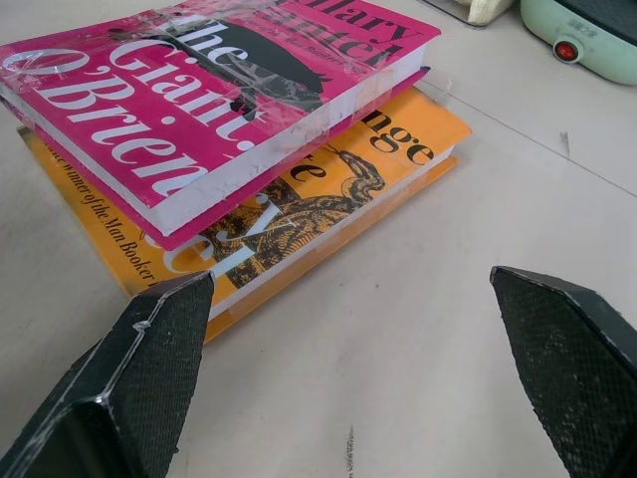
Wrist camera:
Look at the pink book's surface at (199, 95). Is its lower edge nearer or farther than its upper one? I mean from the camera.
nearer

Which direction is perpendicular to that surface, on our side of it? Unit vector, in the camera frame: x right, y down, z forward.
x=0.10, y=-0.61, z=-0.78

